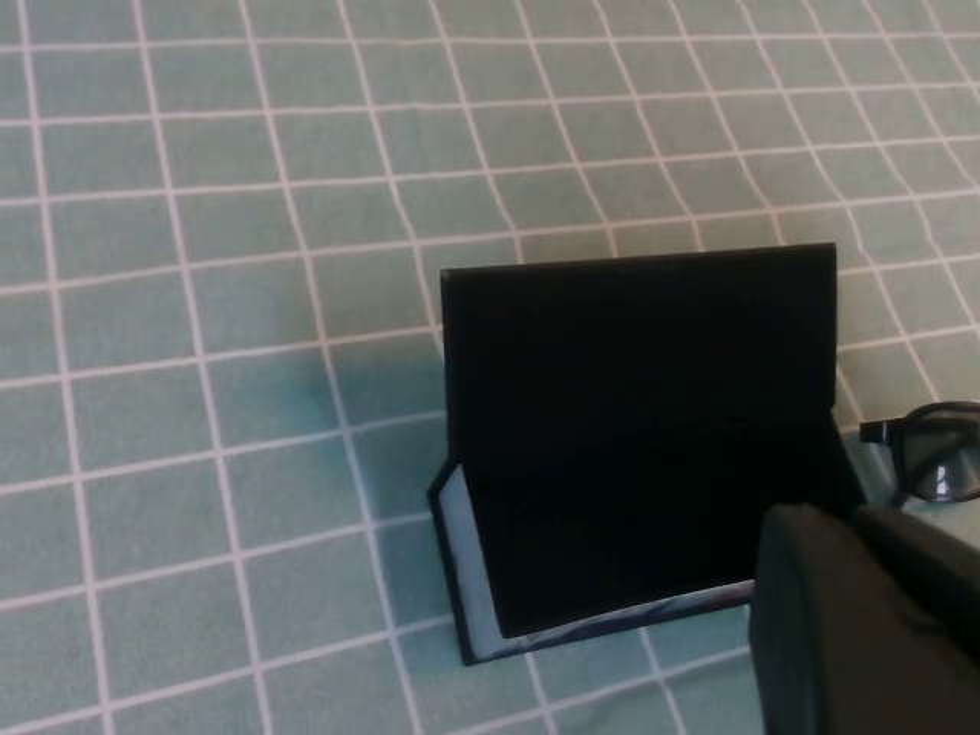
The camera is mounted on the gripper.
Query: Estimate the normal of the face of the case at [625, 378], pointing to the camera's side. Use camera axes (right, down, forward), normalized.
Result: x=0.28, y=0.10, z=-0.95
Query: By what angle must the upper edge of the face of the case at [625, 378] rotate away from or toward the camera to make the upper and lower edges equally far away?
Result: turn it away from the camera by 7 degrees
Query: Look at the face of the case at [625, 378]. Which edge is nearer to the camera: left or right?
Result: left
